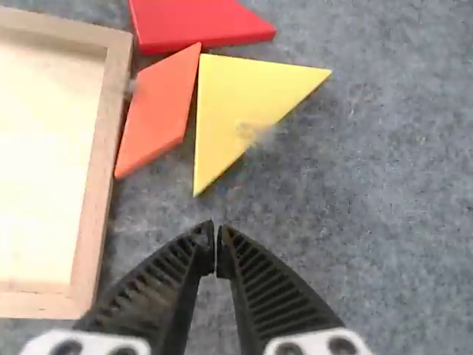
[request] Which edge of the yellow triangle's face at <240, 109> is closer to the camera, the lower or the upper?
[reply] lower
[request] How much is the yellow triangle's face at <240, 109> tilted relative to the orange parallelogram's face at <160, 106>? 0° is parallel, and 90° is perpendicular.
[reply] 3°
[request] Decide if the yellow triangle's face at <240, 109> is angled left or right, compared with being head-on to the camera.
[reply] right
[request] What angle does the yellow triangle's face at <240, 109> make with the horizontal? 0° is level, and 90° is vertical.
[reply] 2°
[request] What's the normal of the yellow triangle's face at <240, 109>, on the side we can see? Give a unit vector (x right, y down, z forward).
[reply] x=0.22, y=-0.20, z=-0.95
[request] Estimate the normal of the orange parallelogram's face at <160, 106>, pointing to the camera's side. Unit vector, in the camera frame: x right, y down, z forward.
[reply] x=0.23, y=-0.26, z=-0.94
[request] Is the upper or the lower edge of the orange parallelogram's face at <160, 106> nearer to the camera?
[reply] lower
